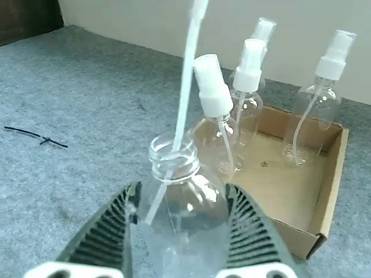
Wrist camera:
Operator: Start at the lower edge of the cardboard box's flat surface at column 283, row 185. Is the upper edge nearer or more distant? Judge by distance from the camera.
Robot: more distant
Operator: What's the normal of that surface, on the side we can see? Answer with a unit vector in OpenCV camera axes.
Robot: (-0.02, -0.76, -0.65)
